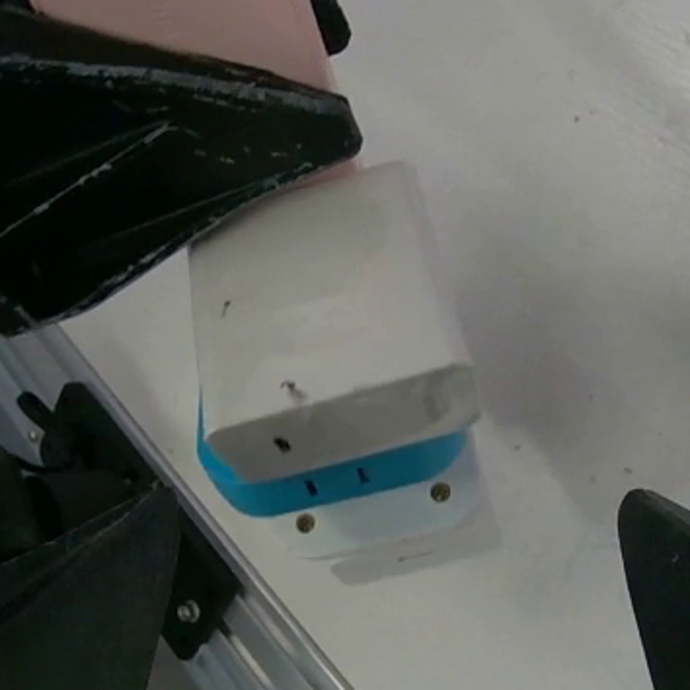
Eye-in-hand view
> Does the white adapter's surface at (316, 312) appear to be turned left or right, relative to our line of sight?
Left.
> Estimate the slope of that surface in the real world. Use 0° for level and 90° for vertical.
33°.
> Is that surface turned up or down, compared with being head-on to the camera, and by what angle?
Up by 31°.
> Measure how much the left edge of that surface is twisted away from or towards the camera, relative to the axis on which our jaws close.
Away from the camera by 11°.
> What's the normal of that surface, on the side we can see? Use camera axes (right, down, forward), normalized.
(-0.27, -0.45, -0.85)
